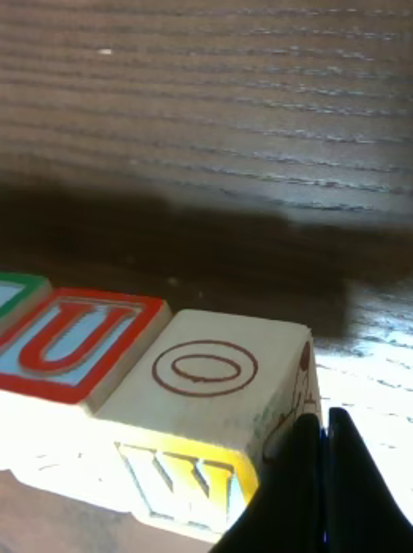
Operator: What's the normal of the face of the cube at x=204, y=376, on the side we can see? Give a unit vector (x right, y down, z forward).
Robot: [-0.18, -0.82, -0.55]
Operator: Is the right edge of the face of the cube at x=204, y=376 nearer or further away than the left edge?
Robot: Nearer.
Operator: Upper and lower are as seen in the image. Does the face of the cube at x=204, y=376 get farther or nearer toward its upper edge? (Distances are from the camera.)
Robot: Farther.
